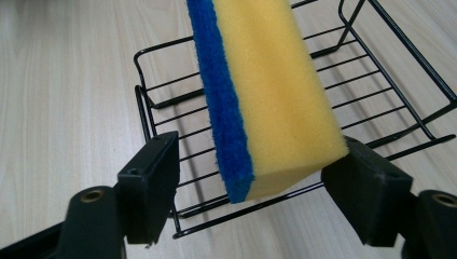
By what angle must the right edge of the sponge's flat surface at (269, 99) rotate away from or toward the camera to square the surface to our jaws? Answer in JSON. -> {"turn": "away", "degrees": 3}
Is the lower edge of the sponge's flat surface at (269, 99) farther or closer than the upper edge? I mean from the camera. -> Closer.
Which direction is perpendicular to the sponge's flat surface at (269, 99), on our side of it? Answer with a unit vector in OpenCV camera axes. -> [-0.05, -0.34, -0.94]
